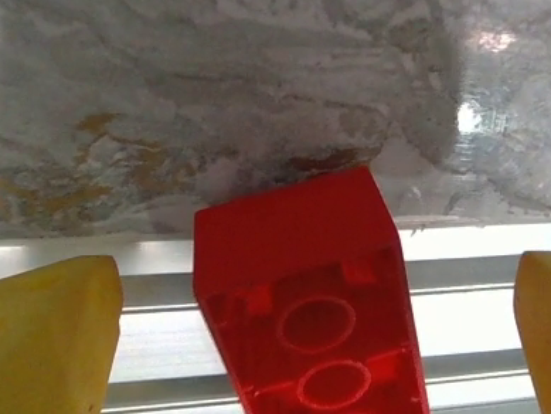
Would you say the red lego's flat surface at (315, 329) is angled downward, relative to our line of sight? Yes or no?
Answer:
Yes
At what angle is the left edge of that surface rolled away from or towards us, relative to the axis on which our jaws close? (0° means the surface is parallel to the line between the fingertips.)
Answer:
11 degrees towards
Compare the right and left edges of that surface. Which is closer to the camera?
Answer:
Left
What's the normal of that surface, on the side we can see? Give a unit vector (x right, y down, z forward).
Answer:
[0.13, 0.59, -0.80]
